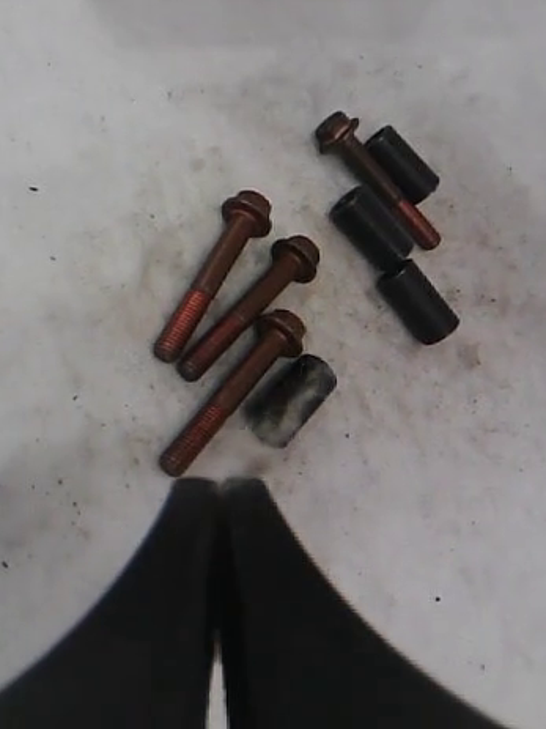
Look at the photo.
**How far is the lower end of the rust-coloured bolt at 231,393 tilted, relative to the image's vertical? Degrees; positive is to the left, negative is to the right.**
40

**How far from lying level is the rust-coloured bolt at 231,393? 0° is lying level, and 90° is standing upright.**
6 deg

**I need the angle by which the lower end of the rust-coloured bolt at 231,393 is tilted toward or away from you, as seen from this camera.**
24 deg toward

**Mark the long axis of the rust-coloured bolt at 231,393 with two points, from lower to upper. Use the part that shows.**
165,472 and 295,316

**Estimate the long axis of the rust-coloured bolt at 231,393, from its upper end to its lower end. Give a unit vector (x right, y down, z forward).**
(-0.57, 0.69, -0.45)

